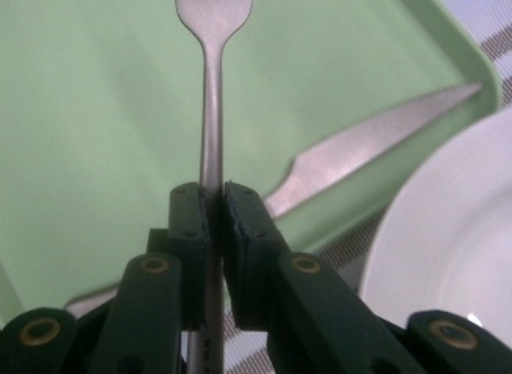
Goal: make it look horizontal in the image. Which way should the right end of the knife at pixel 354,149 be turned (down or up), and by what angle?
turn it down by 30°
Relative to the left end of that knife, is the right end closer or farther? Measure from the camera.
farther
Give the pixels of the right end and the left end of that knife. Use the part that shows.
475,78 and 263,203
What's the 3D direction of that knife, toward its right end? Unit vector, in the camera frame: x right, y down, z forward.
(0.84, -0.50, 0.20)
